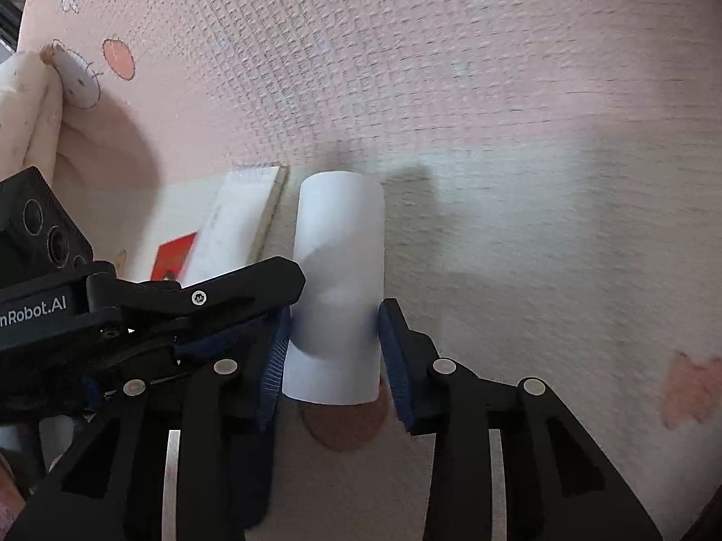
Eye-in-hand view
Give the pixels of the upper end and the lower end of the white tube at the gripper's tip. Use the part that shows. (342, 172) and (330, 404)
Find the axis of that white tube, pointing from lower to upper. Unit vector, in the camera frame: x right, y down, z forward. [0.02, -0.98, 0.22]
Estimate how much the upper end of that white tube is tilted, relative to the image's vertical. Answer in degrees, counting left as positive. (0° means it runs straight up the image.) -3
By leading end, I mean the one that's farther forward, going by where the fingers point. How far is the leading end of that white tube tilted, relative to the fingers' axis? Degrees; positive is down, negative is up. -54
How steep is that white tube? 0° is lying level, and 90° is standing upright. 5°
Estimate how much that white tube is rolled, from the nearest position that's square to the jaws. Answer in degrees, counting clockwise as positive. 3
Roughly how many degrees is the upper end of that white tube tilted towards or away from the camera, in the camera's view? Away by 10°
